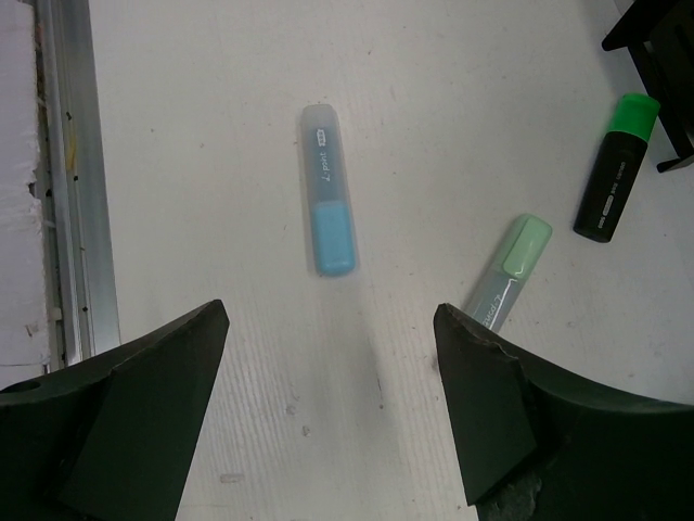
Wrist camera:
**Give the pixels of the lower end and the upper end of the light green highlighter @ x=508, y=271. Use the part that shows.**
x=479, y=323 and x=538, y=218

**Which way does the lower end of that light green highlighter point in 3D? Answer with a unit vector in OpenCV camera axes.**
[-0.52, 0.85, -0.11]

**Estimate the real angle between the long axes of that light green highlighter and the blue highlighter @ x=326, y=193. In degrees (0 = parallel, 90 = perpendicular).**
40°.

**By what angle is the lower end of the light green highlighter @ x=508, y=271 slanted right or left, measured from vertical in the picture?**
Left by 29°.

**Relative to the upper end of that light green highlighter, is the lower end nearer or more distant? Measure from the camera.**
Nearer.

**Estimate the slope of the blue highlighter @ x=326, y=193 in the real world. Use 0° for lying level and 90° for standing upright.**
4°.

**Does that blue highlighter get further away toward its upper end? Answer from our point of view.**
Yes.

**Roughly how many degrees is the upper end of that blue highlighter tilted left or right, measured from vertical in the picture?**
Left by 8°.

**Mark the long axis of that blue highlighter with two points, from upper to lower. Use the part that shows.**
x=315, y=105 and x=337, y=275

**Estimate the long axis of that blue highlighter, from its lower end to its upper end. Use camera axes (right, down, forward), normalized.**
[-0.13, -0.95, 0.28]

